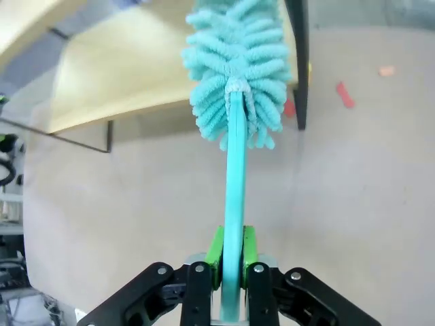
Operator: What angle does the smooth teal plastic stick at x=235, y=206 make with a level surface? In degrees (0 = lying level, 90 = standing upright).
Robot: 3°
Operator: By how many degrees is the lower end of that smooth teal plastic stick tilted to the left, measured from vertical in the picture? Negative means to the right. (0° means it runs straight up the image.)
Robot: 2
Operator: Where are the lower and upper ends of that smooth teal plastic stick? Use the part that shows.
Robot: x=229, y=321 and x=237, y=92
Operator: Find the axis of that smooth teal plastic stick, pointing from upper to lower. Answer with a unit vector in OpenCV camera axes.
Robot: x=-0.04, y=0.98, z=-0.18
